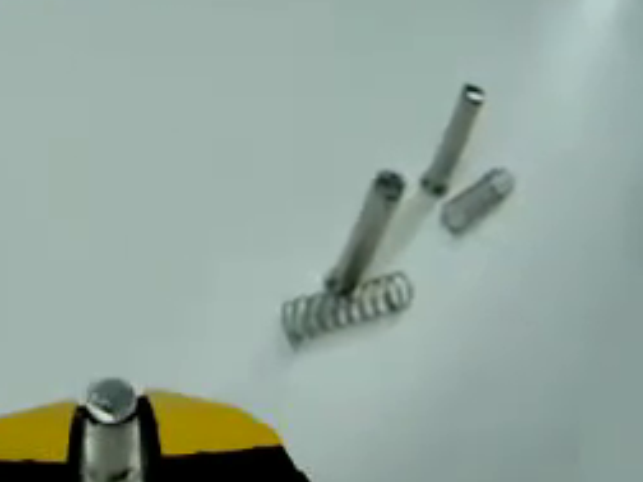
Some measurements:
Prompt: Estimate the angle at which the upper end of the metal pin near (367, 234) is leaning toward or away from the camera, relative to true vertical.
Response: away from the camera by 1 degree

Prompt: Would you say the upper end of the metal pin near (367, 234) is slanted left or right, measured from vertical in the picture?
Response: right

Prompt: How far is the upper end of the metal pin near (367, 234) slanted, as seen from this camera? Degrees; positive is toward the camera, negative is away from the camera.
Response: 44

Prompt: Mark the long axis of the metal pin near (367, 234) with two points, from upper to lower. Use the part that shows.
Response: (394, 172) and (336, 295)

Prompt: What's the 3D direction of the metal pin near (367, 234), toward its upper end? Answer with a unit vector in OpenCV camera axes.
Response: x=0.26, y=-0.65, z=-0.71

